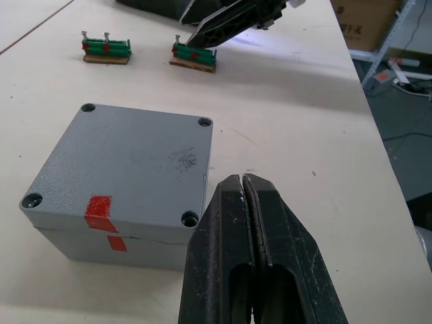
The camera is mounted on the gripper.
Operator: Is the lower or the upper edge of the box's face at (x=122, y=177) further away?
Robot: Upper.
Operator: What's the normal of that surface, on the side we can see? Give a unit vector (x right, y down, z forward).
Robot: [0.11, -0.64, -0.76]
